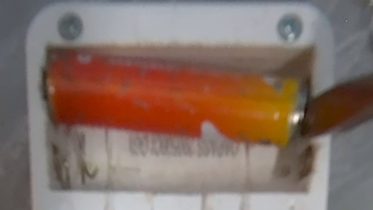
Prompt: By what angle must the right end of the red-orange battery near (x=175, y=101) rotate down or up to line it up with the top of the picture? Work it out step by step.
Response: Ends: right (x=302, y=118); left (x=44, y=83)
Result: Turn it up by 8°.

